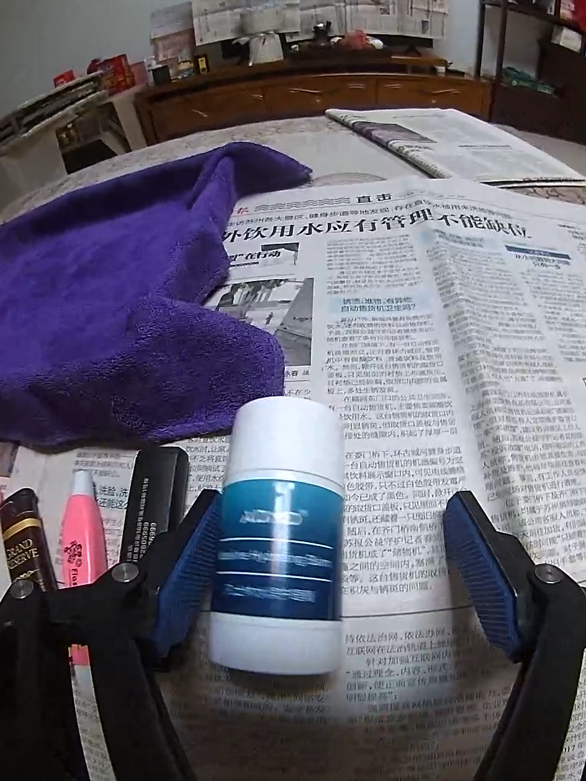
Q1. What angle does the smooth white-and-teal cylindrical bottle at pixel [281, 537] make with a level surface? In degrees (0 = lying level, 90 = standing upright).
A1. 2°.

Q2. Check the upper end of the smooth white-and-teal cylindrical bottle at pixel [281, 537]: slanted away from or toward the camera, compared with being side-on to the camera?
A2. Away from the camera.

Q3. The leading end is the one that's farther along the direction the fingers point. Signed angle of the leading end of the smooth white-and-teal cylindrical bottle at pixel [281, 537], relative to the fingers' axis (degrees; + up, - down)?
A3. 43

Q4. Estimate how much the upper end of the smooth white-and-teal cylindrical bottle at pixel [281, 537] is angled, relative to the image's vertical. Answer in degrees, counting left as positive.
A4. -2

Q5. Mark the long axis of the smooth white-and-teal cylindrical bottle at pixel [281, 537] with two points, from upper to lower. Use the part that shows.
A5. [289, 396] and [279, 676]

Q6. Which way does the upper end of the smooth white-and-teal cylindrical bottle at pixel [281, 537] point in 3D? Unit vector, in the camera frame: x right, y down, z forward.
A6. x=0.05, y=-0.84, z=0.55

